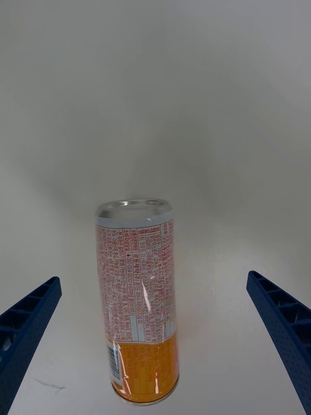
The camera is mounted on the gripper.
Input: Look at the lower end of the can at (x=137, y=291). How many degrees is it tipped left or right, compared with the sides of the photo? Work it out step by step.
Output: Ends: lower (x=146, y=404); upper (x=130, y=199)
Result: 4° right
